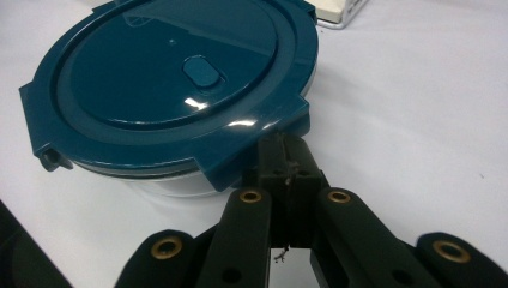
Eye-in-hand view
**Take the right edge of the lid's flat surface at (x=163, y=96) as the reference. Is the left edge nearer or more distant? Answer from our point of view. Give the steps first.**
Normal (right, down, forward): x=-0.11, y=-0.53, z=-0.84
Result: more distant

